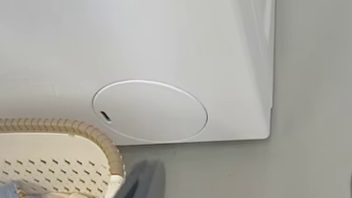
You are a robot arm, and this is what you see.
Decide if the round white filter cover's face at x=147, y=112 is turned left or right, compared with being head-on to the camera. left
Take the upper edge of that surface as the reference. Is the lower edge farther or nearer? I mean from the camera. farther
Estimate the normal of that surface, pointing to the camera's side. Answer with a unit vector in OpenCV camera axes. x=-0.13, y=0.83, z=-0.55
